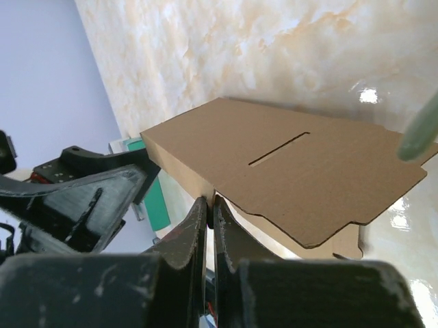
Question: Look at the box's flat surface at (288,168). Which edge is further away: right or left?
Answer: The left edge

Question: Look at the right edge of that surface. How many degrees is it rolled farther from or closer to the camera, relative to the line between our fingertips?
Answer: Closer to the camera by 14°

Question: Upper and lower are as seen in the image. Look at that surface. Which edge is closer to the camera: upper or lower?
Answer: The lower edge

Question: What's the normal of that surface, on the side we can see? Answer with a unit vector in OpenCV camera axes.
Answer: x=-0.22, y=-0.84, z=-0.50

